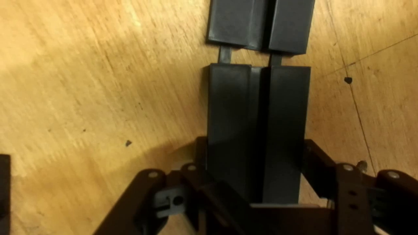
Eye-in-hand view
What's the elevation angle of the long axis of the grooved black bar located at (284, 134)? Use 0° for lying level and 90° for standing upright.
1°
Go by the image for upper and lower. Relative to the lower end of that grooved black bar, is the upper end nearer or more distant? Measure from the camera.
nearer
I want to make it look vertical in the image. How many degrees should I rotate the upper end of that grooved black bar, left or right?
turn it 4° left
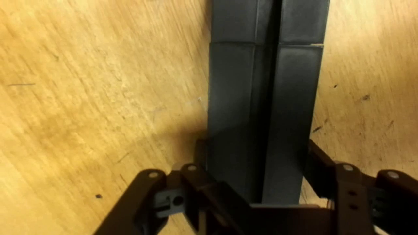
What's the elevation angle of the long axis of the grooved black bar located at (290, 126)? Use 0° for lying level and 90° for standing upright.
0°
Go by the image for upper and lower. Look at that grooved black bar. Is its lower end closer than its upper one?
nope
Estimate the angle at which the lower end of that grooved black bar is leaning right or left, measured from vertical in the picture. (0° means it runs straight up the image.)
7° left
